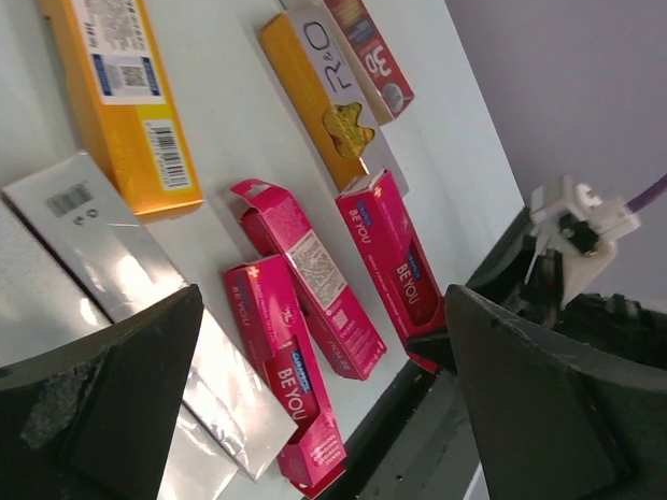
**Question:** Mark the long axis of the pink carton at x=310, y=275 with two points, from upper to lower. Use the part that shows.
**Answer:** x=251, y=176 and x=371, y=375

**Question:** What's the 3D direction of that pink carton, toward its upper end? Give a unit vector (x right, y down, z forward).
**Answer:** x=-0.48, y=-0.84, z=-0.27

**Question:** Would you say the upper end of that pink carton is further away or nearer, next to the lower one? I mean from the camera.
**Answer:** nearer

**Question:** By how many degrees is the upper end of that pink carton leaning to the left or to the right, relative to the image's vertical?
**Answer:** left by 31°

